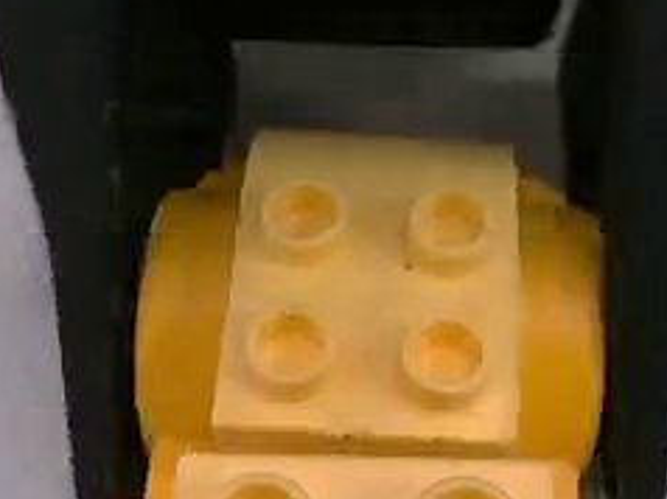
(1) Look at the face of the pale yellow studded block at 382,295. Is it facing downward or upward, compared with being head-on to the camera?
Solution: up
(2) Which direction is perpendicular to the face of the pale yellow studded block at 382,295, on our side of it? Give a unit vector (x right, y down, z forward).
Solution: x=-0.03, y=-0.48, z=-0.87
